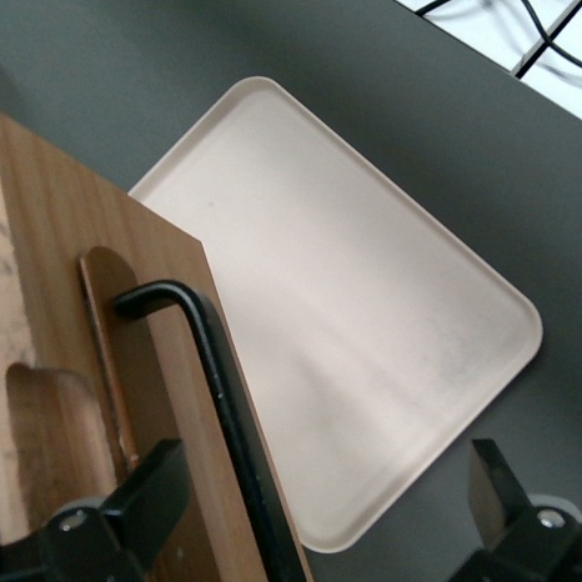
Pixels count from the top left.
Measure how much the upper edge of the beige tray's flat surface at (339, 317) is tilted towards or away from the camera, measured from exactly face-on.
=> away by 7 degrees
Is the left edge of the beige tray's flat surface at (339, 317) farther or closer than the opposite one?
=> farther
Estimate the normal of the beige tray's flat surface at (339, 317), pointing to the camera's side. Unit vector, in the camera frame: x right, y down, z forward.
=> (-0.30, -0.18, -0.94)
